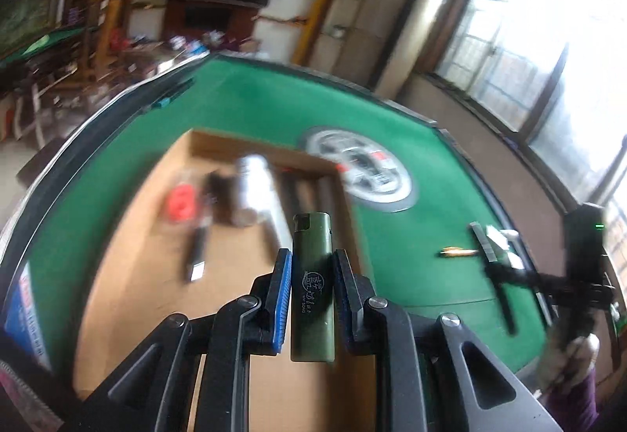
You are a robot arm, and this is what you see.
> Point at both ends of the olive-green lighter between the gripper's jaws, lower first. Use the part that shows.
(310, 362) and (313, 212)
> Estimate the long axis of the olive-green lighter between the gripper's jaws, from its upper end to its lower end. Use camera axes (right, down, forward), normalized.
x=-0.01, y=0.92, z=-0.40
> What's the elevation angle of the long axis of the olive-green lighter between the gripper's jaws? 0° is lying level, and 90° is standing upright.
18°
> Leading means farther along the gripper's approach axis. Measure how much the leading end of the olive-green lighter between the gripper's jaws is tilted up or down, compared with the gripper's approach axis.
46° up
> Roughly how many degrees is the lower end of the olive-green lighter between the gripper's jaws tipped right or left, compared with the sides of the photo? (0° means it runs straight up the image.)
1° left
